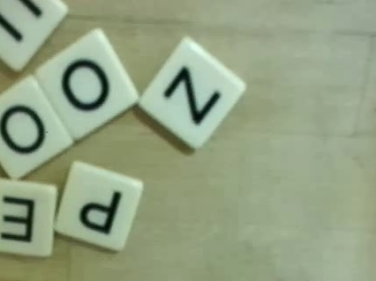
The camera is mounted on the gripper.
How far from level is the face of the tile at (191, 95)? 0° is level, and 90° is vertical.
1°.
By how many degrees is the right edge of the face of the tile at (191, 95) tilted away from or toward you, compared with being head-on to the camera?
3° away.
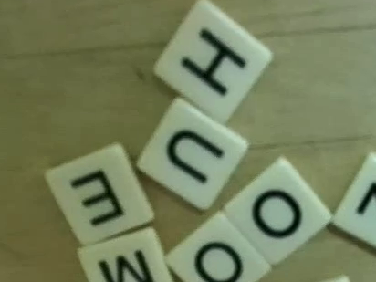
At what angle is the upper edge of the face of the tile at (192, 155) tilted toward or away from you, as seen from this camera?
10° toward.
